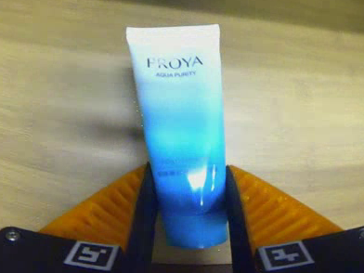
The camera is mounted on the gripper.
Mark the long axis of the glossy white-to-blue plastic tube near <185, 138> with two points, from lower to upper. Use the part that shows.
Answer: <198, 250> and <174, 24>
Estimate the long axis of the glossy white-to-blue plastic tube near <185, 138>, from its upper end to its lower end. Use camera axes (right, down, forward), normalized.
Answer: x=0.09, y=0.96, z=0.25
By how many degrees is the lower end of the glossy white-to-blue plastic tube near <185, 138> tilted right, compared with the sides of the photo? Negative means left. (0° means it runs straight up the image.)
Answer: 6
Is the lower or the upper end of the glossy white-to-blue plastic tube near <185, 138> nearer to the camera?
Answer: upper
